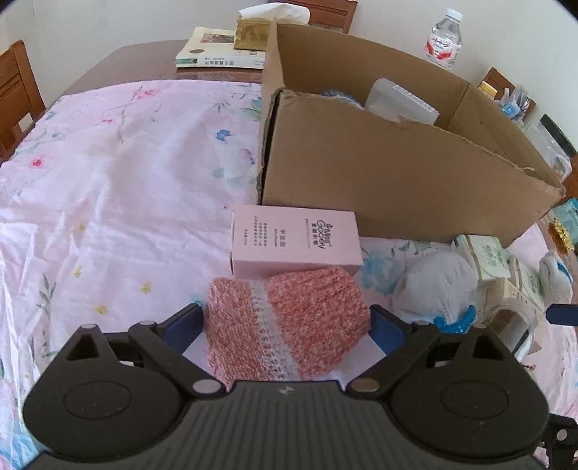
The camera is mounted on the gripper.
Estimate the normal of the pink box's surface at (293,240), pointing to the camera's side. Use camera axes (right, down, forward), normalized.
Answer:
[0.17, -0.47, -0.86]
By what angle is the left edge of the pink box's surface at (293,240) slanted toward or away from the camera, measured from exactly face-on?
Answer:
12 deg toward the camera.
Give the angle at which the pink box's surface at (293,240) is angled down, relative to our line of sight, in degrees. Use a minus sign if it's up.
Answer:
-27
